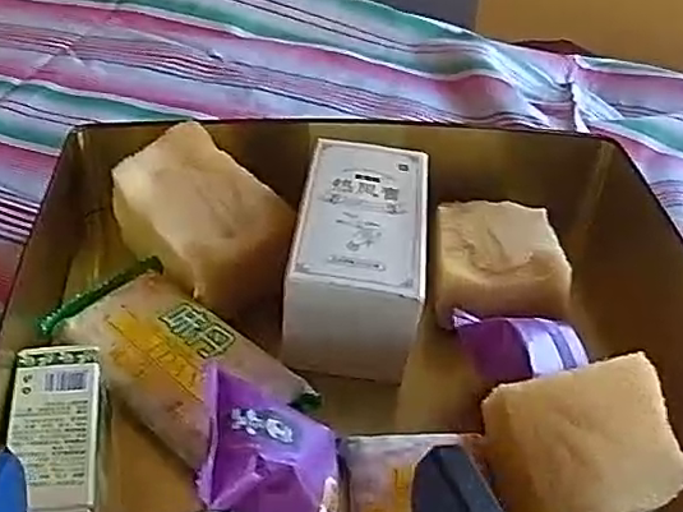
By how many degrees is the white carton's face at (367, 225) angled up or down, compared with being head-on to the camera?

51 degrees up.

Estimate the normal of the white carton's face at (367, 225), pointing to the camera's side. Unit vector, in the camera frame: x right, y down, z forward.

(0.11, -0.74, -0.66)

